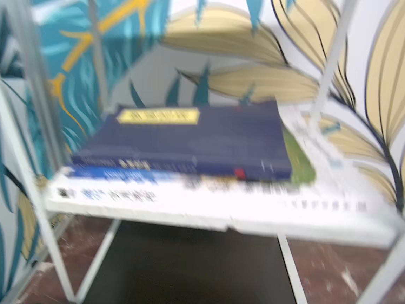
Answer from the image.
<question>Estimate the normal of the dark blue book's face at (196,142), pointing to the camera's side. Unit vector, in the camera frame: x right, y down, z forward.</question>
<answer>(0.03, -0.88, -0.47)</answer>
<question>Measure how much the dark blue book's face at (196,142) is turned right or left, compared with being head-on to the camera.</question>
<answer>1 deg right.</answer>
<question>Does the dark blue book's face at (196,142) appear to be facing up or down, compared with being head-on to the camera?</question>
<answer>Up.</answer>
